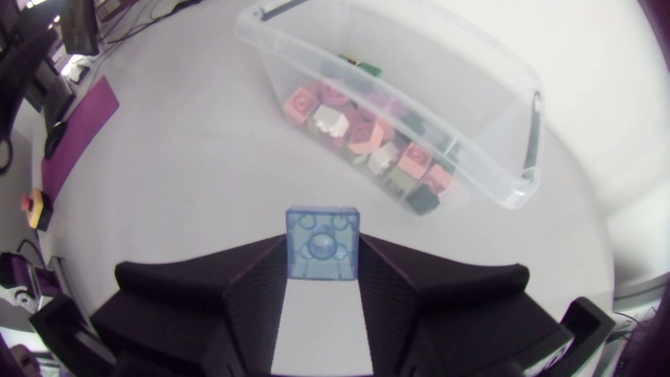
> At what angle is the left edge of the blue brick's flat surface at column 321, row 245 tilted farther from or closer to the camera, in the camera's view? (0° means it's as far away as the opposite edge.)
3 degrees farther
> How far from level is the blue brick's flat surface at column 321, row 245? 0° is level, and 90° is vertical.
19 degrees
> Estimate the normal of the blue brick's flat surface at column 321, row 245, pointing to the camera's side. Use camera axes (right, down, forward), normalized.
x=0.01, y=-0.02, z=-1.00
